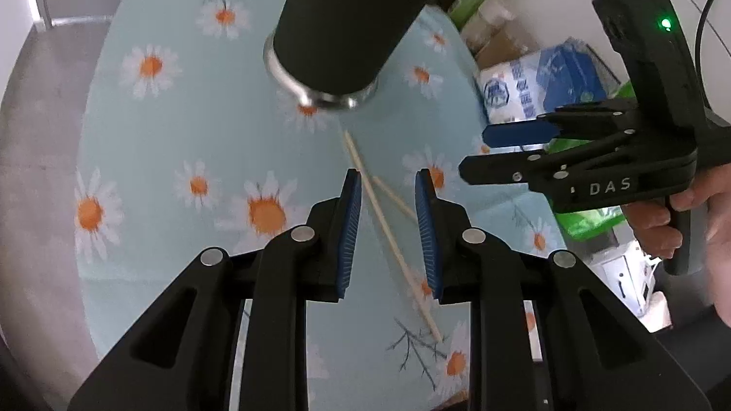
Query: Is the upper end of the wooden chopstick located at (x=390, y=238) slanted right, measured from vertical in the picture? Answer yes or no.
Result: no
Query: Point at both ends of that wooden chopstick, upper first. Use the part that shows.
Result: (x=345, y=130) and (x=441, y=342)
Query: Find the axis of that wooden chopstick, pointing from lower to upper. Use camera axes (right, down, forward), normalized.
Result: [-0.37, -0.92, 0.13]
